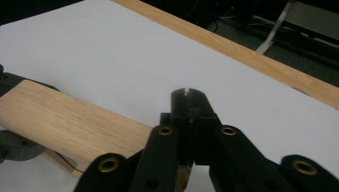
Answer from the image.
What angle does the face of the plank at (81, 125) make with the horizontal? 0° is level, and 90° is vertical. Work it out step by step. Normal (right, down, forward): [0.10, -0.60, -0.79]
Up: [0.08, -0.64, -0.76]
Result: 3 degrees
